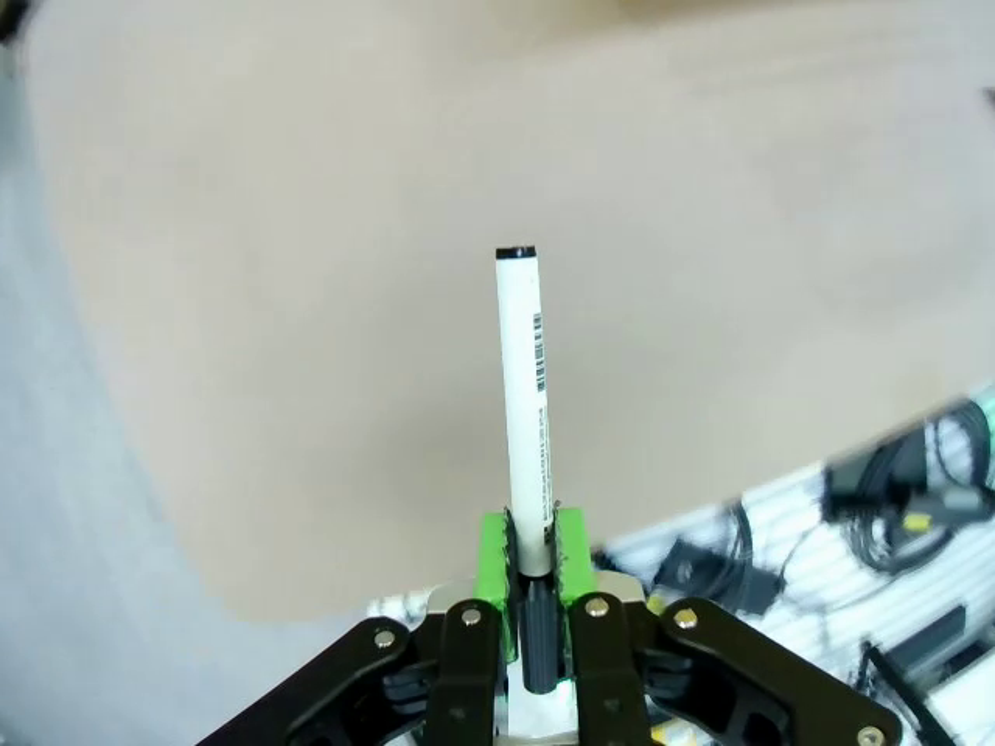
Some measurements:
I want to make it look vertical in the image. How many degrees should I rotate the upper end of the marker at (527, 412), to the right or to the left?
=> Turn it 3° to the right
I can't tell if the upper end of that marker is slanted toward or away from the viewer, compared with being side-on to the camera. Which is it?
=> Toward the viewer
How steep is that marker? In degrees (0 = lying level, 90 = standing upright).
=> 3°
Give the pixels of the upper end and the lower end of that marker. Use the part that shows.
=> (517, 247) and (535, 577)
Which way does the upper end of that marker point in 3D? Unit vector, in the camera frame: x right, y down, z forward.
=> [-0.07, -0.96, -0.28]
